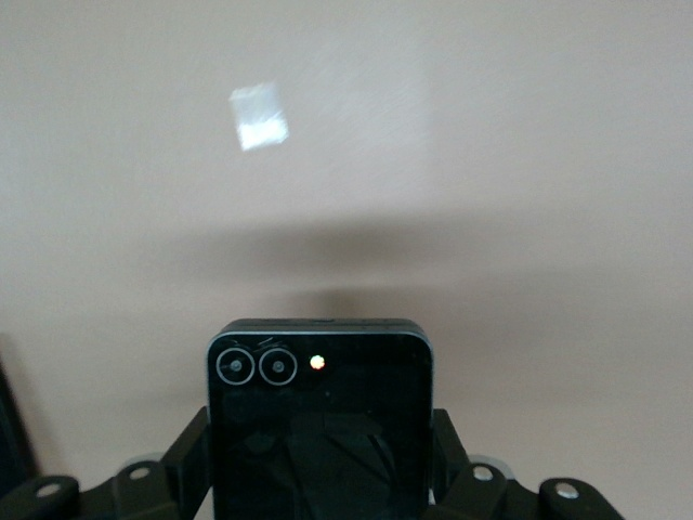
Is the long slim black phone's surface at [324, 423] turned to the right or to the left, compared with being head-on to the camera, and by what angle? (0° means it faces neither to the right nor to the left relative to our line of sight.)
4 degrees left.

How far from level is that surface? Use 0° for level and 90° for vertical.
9 degrees.

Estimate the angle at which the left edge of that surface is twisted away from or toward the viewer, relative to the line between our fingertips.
0 degrees.

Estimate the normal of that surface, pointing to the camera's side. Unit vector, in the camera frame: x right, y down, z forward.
(-0.01, 0.04, -1.00)

